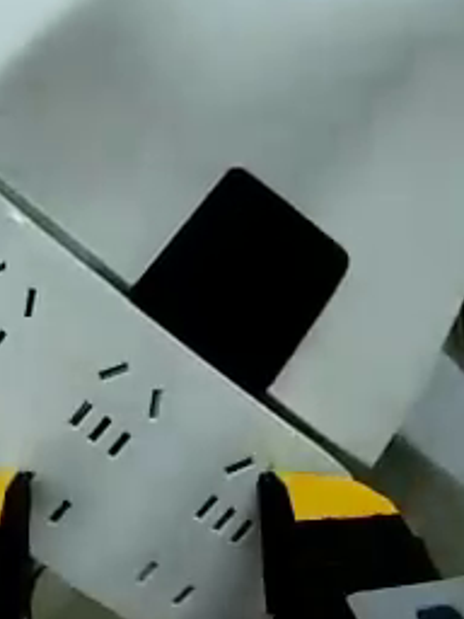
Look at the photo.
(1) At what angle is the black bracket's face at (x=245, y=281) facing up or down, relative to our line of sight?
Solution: up by 11°
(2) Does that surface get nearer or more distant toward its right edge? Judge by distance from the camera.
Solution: more distant
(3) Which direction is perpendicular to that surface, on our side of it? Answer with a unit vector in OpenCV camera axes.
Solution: [0.25, -0.13, -0.96]
